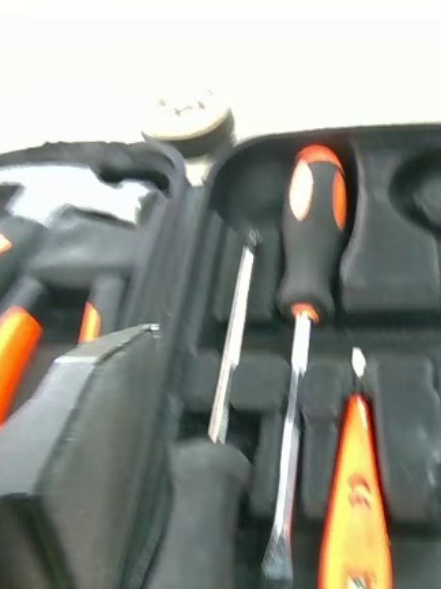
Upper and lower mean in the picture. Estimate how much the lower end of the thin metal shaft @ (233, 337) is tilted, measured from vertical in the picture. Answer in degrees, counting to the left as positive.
10
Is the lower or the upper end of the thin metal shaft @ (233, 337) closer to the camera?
Lower.
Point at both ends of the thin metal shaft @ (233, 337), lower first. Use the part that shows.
(214, 442) and (252, 233)
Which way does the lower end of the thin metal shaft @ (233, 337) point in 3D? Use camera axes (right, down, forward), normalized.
(-0.16, 0.76, -0.63)
